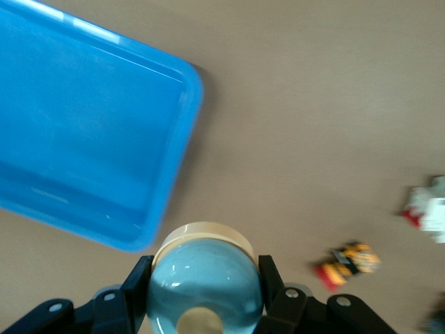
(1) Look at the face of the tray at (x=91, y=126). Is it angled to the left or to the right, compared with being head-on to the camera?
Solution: To the left.
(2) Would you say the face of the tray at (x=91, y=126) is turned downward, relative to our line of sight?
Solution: Yep.
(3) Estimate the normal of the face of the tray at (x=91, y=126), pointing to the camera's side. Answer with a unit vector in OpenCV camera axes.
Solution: (-0.07, 0.32, -0.94)
